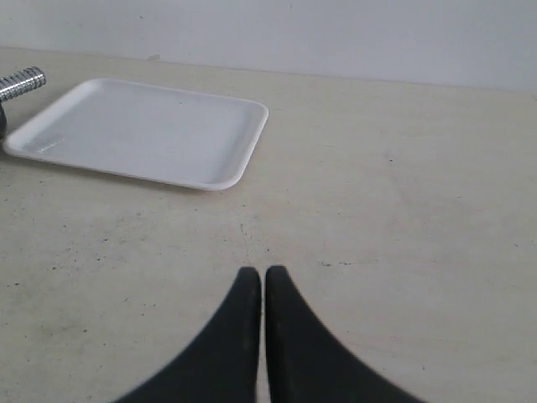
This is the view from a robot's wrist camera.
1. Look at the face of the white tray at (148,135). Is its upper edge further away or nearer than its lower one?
further away
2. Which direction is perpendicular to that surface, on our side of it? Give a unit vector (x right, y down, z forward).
(0.06, -0.77, -0.63)
